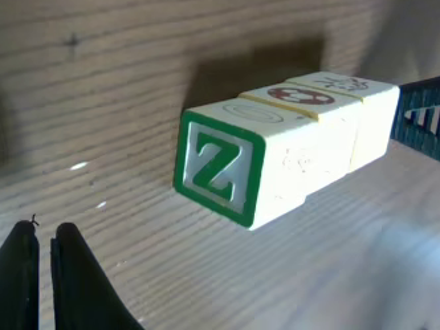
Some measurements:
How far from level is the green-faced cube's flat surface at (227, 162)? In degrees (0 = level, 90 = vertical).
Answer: 87°.
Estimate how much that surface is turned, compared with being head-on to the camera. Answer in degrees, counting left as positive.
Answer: 39
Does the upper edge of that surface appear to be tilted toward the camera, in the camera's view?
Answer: Yes.
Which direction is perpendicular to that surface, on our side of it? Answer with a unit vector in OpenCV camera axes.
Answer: x=-0.63, y=0.19, z=-0.76
